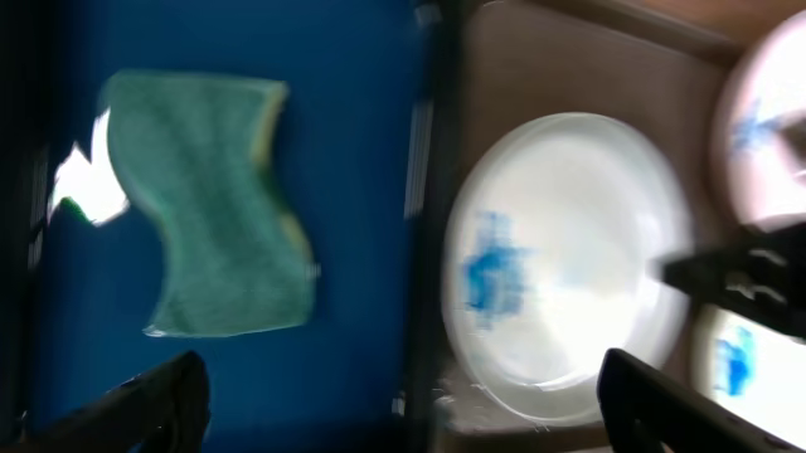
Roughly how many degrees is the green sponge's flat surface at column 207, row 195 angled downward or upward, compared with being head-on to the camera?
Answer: 0 degrees
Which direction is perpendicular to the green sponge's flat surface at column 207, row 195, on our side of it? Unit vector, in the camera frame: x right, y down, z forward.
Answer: x=0.31, y=0.08, z=-0.95
